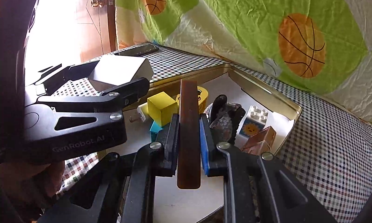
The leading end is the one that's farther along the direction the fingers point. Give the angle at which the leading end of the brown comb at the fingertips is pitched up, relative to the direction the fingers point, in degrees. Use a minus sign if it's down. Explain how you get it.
Ends: upper [188, 79]; lower [189, 189]
Axis, lower to upper (right, down, forward): x=0.00, y=-0.87, z=0.49
Fingers: x=0.01, y=-0.46, z=0.89
Result: 34

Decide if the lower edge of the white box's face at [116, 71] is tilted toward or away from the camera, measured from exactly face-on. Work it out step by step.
Normal (right, down, forward): x=-0.19, y=-0.42, z=-0.88
Result: Toward

